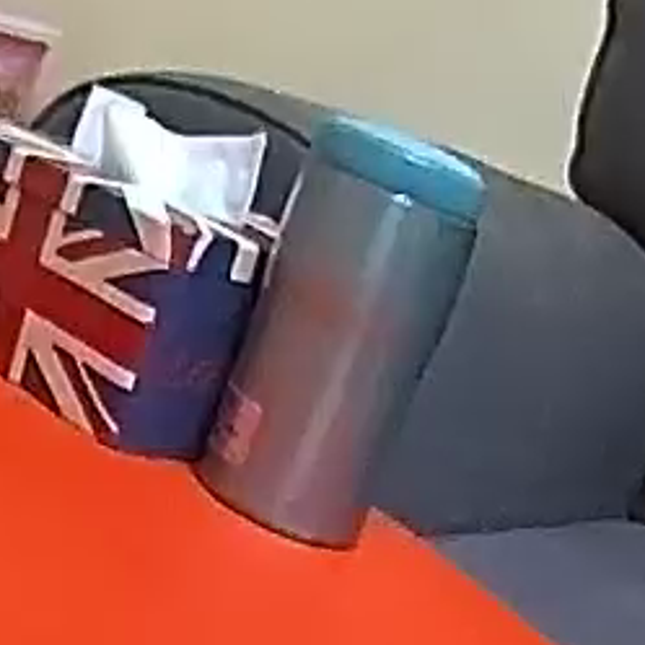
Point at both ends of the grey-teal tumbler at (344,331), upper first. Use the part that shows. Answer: (415,138) and (269,526)
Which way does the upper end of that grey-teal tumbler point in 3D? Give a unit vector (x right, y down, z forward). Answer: (0.37, -0.92, -0.14)
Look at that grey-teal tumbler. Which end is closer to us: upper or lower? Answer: Upper.
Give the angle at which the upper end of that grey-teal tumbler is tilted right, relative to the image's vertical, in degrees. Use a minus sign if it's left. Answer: 21
